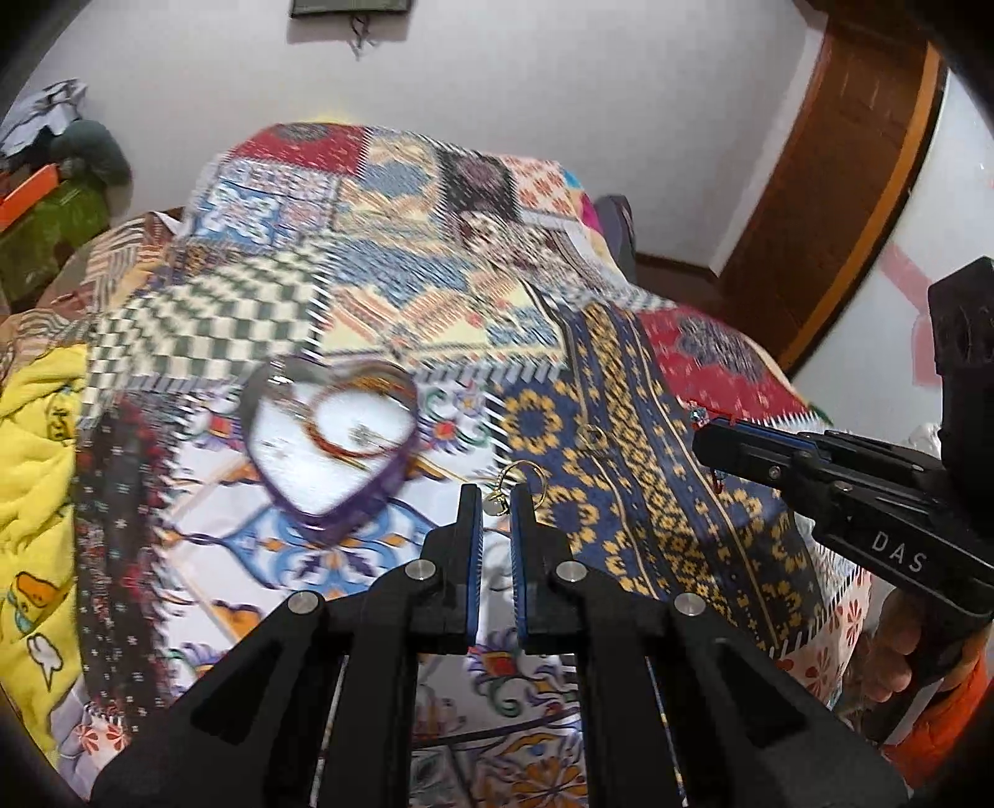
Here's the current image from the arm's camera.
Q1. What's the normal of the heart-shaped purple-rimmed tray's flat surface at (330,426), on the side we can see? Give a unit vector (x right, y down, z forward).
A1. [0.23, -0.66, -0.71]

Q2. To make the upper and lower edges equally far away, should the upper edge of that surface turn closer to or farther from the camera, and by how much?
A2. turn it 39 degrees closer to the camera

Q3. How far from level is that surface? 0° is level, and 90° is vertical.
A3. 2 degrees

